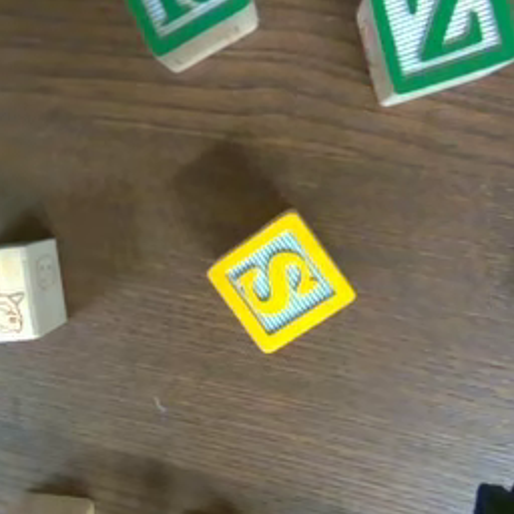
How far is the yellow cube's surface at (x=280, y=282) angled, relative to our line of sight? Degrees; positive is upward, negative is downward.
-9

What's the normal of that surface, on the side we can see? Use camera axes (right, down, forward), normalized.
[-0.04, 0.12, -0.99]

